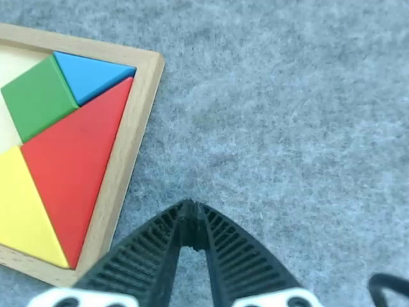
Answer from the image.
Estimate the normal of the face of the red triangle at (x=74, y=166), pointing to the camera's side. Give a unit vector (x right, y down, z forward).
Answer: (-0.17, -0.14, -0.98)
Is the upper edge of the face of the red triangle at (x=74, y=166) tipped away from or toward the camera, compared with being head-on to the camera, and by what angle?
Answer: Away by 7 degrees
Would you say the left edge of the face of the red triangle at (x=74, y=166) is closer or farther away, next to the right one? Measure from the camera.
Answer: Farther away
